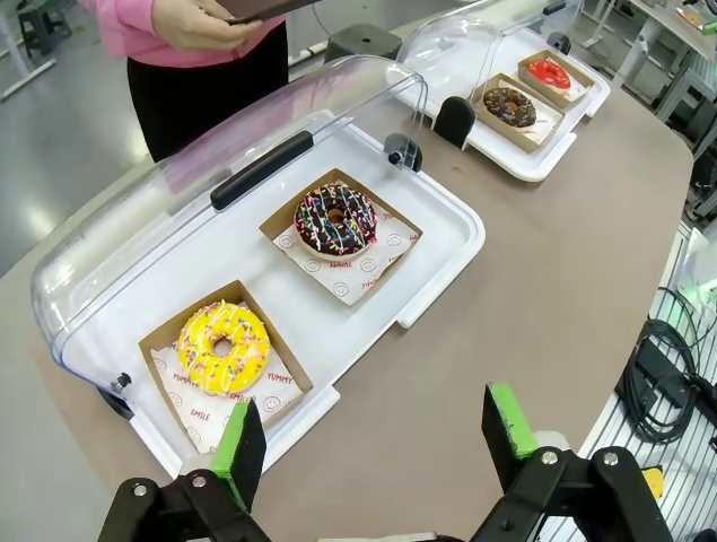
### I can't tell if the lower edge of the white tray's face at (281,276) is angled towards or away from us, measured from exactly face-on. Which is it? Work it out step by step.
Normal (right, down, forward): (0.09, -0.46, -0.89)
Result: towards

